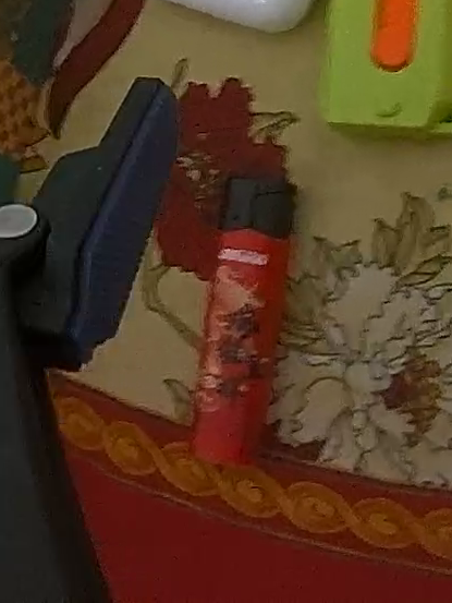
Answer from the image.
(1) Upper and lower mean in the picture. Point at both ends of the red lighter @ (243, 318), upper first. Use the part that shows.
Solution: (263, 169) and (225, 465)
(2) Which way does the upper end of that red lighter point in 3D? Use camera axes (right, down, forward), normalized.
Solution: (0.14, -0.98, -0.12)
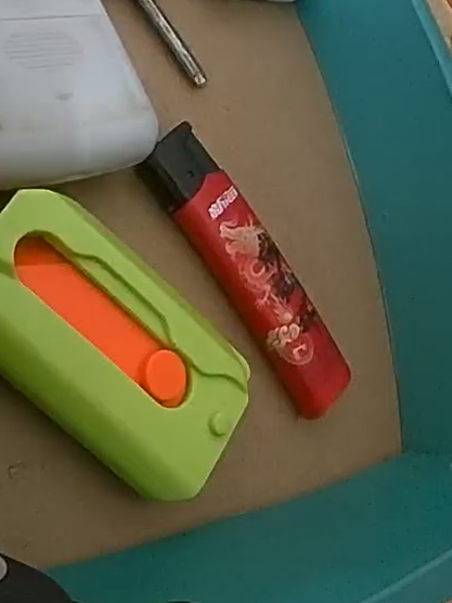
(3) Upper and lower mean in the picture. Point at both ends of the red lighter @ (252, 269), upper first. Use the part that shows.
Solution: (160, 138) and (332, 407)
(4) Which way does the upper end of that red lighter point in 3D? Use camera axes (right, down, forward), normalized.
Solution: (-0.56, -0.81, -0.19)
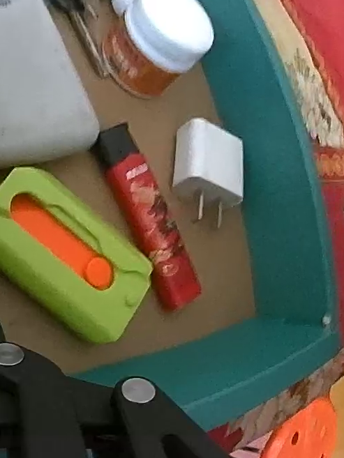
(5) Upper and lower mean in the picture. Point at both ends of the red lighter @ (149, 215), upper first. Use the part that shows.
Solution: (104, 129) and (187, 304)
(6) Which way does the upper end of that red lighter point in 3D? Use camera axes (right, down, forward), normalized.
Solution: (-0.45, -0.89, -0.12)
